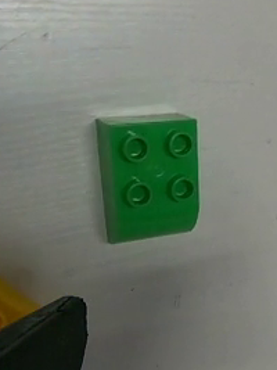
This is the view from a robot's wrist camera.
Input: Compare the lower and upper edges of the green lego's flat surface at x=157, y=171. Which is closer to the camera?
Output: Upper.
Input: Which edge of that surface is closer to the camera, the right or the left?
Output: Left.
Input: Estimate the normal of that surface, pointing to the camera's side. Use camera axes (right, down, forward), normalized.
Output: (0.24, 0.22, -0.94)
